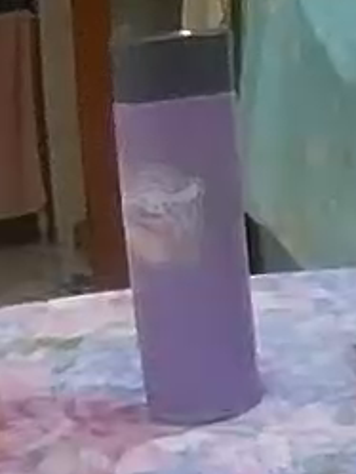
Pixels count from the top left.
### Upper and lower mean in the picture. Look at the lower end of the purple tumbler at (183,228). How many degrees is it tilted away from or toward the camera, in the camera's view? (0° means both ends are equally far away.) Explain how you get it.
Ends: lower (204,423); upper (171,33)
Axis, upper to lower (right, down, forward): [0.10, 0.99, 0.13]
Result: away by 7°

